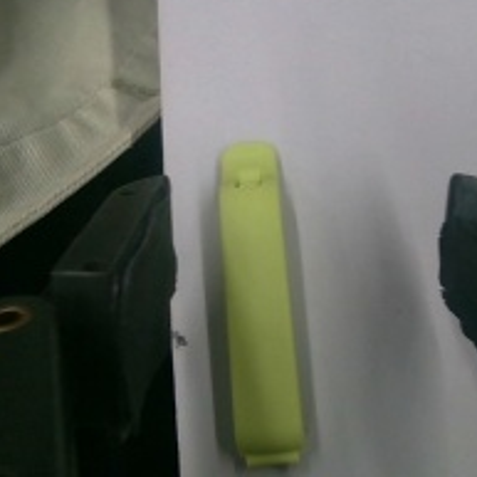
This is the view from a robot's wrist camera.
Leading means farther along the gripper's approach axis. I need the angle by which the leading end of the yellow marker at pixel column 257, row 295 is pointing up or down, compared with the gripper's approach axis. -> 54 deg up
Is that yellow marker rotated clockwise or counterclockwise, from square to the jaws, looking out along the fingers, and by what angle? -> 6 deg counterclockwise
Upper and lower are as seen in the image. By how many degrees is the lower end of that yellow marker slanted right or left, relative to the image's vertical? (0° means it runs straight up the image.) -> 5 deg right
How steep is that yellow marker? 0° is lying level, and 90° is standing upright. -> 1 deg
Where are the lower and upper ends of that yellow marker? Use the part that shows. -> column 271, row 465 and column 245, row 144
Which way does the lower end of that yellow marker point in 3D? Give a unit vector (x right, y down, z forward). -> (0.07, 0.98, -0.20)
